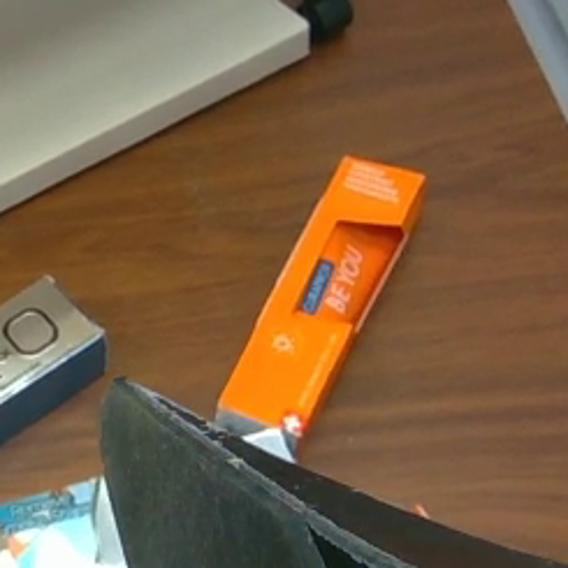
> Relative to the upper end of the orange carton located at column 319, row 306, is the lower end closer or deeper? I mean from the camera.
closer
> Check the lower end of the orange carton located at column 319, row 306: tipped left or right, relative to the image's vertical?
left
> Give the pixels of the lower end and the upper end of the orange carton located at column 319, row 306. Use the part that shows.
column 249, row 440 and column 392, row 164
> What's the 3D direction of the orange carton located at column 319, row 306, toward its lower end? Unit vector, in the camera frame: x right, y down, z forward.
(-0.36, 0.73, -0.58)
